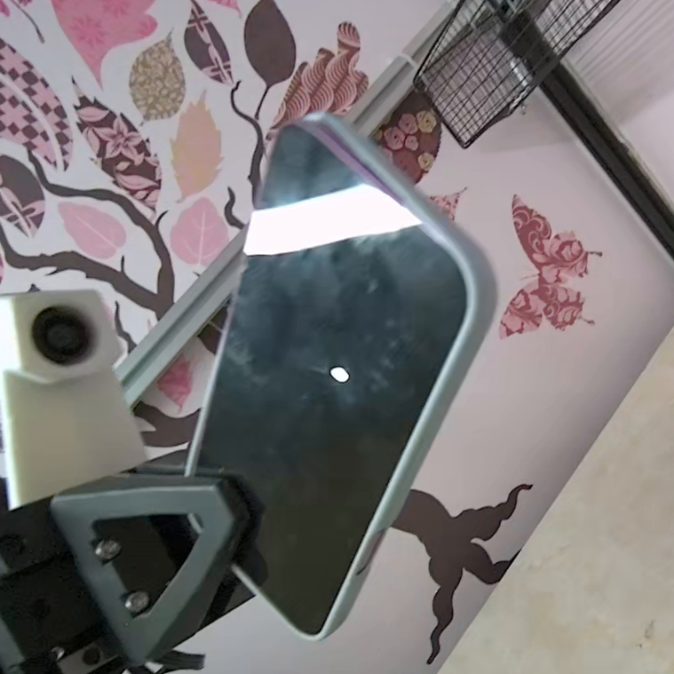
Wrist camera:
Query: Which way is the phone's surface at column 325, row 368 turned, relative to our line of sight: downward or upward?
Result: Down
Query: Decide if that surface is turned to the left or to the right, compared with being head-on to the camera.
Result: Left
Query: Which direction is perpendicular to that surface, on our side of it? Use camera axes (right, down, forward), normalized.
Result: x=-0.74, y=0.16, z=-0.65
